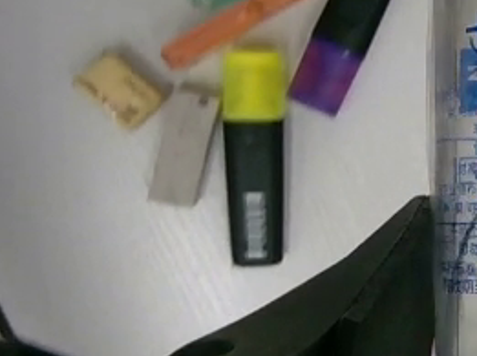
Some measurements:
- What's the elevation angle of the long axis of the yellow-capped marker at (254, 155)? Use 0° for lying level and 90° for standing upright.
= 1°
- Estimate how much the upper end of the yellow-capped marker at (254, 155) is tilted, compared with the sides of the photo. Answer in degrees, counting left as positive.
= 0
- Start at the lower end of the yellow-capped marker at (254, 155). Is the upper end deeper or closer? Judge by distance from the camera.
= Closer
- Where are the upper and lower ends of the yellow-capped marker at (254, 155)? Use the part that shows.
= (255, 47) and (254, 264)
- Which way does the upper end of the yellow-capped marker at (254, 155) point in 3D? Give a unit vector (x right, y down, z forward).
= (-0.01, -0.98, -0.22)
